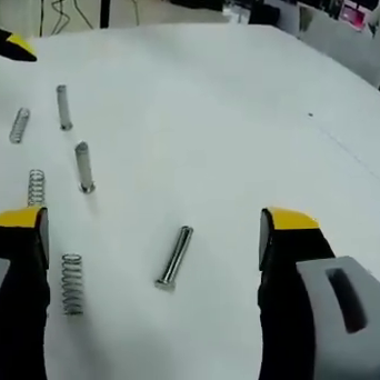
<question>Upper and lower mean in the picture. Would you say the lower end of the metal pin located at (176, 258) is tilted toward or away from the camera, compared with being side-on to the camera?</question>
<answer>toward</answer>
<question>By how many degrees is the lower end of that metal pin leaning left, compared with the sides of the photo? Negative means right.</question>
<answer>22</answer>
